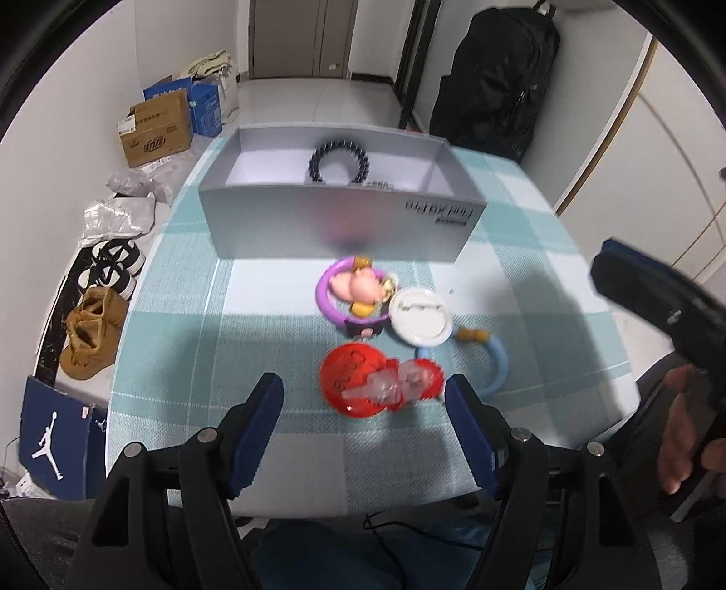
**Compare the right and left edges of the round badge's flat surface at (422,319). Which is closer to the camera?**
left

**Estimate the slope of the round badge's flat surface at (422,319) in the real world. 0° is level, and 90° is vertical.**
4 degrees

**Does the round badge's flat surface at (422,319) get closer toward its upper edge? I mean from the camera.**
no

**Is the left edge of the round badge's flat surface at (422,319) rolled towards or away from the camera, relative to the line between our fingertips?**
towards

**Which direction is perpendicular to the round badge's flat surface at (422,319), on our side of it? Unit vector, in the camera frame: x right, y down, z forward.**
[0.19, -0.59, -0.79]

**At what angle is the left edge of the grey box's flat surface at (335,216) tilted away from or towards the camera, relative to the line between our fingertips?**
5 degrees towards

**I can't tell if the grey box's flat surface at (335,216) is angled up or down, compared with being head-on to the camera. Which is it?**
down

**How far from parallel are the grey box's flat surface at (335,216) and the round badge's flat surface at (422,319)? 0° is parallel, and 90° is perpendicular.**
88 degrees

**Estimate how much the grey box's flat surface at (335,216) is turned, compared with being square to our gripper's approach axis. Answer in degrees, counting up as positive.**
-44

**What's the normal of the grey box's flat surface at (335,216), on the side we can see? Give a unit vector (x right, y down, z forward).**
[0.09, 0.83, -0.56]

